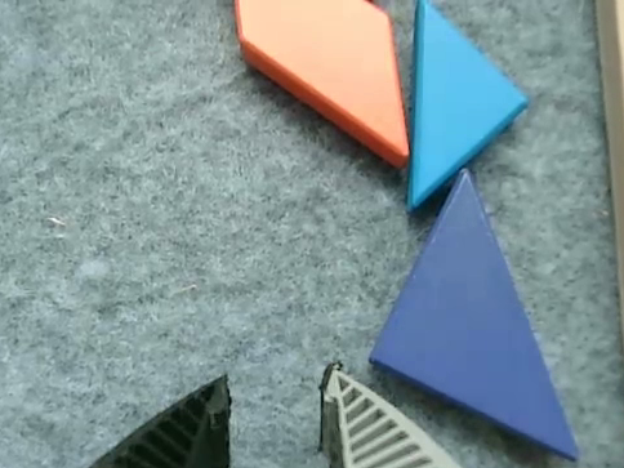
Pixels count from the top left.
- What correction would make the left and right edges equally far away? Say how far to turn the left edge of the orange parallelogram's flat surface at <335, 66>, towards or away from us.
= 0°
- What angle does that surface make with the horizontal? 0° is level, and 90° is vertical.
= 1°
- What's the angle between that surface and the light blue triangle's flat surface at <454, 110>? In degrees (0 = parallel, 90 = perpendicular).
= 1°
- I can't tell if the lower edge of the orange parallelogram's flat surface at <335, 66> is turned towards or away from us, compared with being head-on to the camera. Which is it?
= towards us
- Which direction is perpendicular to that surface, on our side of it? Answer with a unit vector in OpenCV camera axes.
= [-0.04, -0.21, -0.98]
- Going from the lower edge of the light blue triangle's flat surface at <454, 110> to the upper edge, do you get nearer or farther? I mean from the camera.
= farther
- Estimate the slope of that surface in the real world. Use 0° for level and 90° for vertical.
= 1°
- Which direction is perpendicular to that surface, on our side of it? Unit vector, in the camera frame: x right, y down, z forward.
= [-0.04, -0.20, -0.98]
